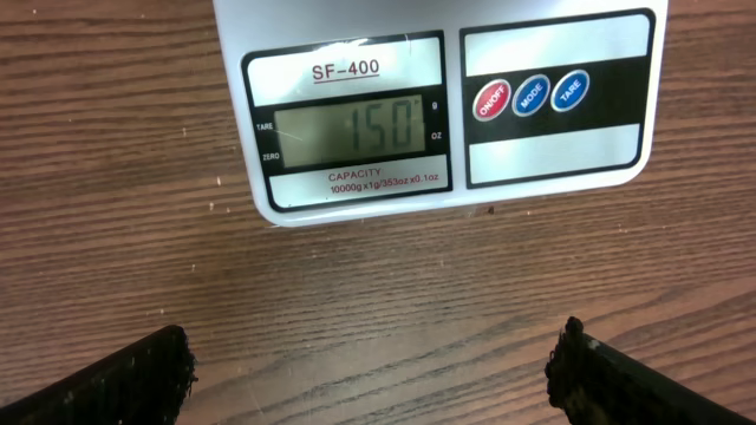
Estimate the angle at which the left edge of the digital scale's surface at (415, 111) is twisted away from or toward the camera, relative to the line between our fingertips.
toward by 4 deg

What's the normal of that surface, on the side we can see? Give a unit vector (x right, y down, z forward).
(0.06, 0.30, -0.95)

